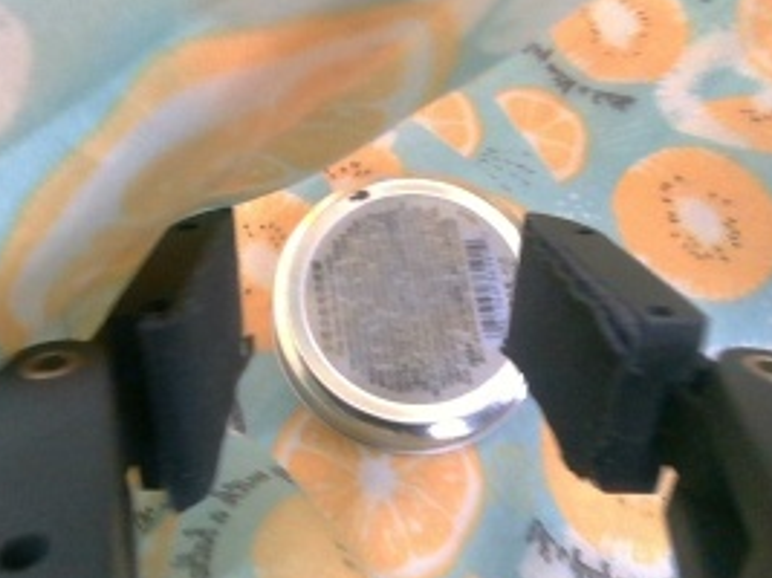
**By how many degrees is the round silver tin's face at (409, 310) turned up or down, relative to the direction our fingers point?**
Up by 36 degrees.

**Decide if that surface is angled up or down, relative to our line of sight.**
Up.

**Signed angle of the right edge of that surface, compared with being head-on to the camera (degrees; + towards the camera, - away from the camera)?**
-7

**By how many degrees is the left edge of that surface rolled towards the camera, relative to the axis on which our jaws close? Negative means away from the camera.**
1

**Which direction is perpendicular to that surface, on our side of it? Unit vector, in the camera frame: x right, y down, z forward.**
(0.09, -0.36, -0.93)

